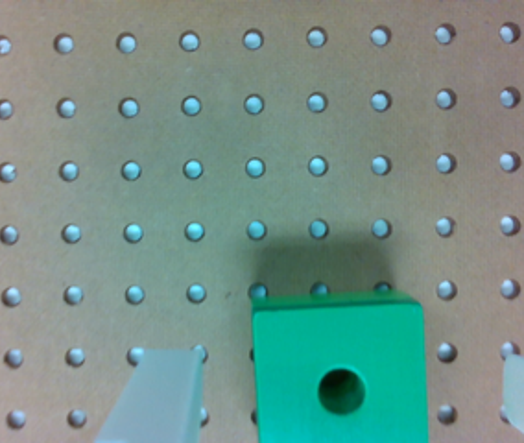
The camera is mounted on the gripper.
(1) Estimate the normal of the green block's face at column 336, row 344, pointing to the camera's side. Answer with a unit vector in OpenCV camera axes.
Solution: (0.04, 0.02, -1.00)
